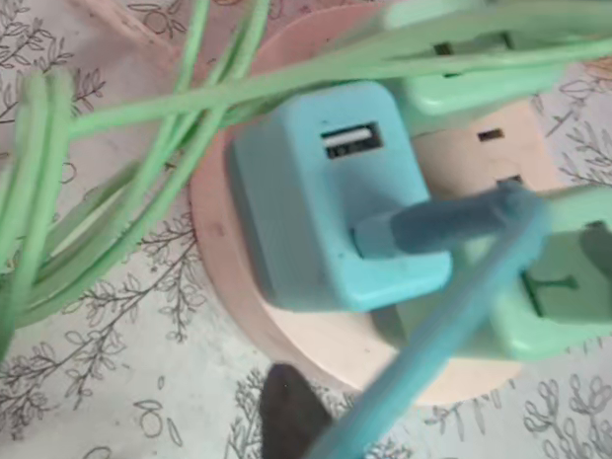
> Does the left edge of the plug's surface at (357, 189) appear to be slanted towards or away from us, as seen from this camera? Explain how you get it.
Normal (right, down, forward): x=0.36, y=-0.06, z=-0.93
Result: towards
